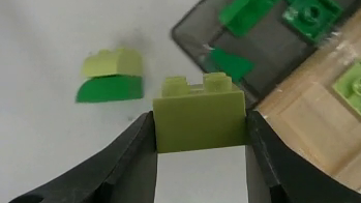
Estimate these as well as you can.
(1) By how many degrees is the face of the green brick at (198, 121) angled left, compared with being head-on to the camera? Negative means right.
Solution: -3
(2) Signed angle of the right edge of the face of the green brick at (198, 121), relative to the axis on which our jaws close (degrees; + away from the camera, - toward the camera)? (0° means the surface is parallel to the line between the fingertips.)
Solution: 6
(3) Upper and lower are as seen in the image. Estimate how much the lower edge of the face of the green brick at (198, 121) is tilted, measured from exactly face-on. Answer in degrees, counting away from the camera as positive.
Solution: 12
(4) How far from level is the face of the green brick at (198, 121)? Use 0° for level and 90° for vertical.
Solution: 21 degrees
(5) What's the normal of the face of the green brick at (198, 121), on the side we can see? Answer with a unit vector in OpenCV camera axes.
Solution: (0.01, 0.16, -0.99)
